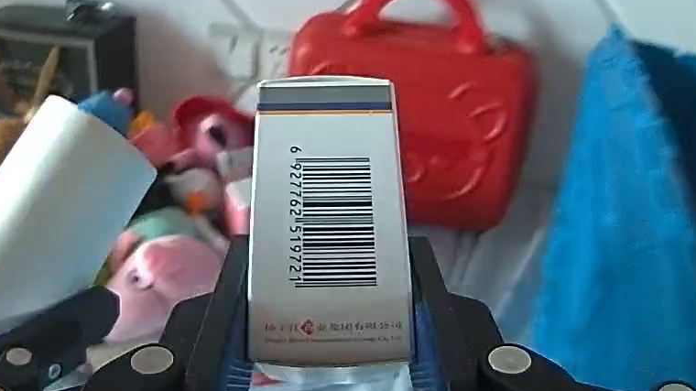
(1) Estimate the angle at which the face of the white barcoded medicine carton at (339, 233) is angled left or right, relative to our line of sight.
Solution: 1 degree right
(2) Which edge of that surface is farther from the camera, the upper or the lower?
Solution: upper
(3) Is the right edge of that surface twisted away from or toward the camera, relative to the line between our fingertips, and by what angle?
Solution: 0 degrees
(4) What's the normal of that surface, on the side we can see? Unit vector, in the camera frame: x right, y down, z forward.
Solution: x=0.03, y=-0.45, z=-0.89
